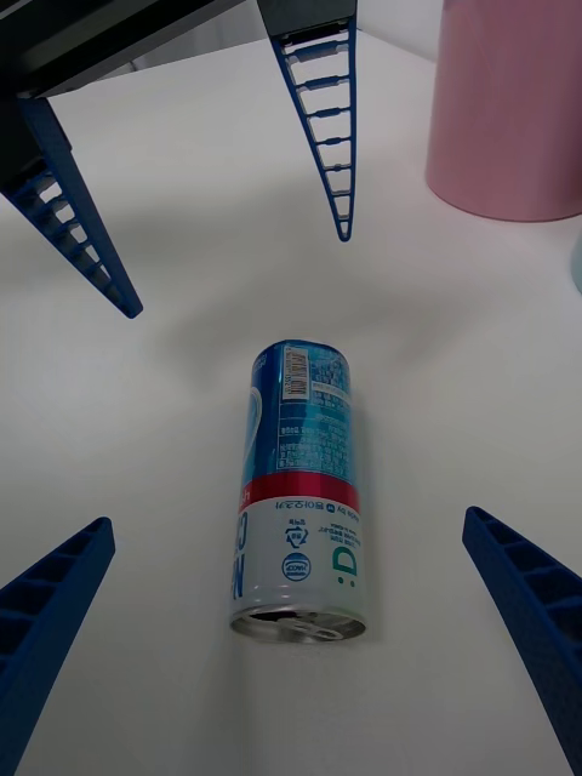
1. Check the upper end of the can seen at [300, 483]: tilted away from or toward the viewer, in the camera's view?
away
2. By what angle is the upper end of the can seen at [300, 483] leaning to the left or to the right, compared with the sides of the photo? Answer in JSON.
{"direction": "right", "degrees": 1}
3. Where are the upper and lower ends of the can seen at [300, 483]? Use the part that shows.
[302, 340] and [297, 641]
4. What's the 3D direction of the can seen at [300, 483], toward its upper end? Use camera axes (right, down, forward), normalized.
x=0.03, y=-0.78, z=0.63
